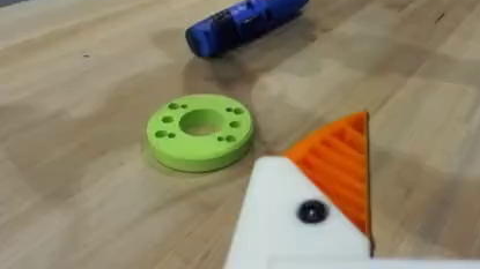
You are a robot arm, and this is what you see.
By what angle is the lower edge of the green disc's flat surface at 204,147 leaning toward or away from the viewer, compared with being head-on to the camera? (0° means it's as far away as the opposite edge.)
Toward by 46 deg
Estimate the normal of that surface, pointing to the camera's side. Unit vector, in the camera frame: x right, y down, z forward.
(-0.04, -0.73, -0.68)
